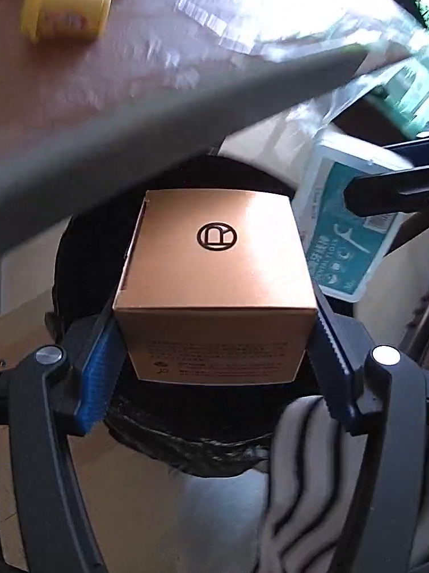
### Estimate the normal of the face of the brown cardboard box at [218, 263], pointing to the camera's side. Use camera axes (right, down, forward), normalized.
x=-0.01, y=-0.63, z=-0.77

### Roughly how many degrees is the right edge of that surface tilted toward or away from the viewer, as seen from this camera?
0°.

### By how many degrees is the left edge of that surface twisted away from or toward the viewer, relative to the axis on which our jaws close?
1° away from the viewer.

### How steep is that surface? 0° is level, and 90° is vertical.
27°.

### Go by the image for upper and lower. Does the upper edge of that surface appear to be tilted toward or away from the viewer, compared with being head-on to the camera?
Away from the viewer.

